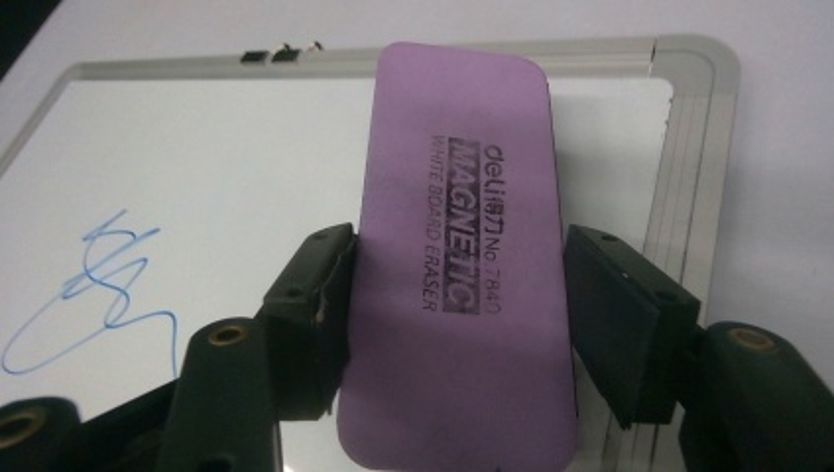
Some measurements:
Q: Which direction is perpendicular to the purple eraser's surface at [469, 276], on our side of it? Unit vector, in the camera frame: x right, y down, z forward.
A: (0.05, -0.33, -0.94)
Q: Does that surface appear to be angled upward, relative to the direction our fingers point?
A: yes
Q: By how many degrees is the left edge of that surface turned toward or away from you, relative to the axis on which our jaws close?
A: 2 degrees toward
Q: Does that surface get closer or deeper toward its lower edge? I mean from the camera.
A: closer
